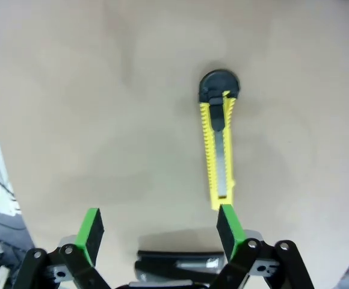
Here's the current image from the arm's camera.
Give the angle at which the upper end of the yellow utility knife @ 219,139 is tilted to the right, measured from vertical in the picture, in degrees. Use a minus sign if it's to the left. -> -2
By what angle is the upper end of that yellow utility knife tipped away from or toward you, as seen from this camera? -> Toward me by 27°
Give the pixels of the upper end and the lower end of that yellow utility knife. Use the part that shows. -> 214,69 and 220,209
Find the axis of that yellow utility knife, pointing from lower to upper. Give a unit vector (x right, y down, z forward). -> (-0.12, -0.90, -0.41)
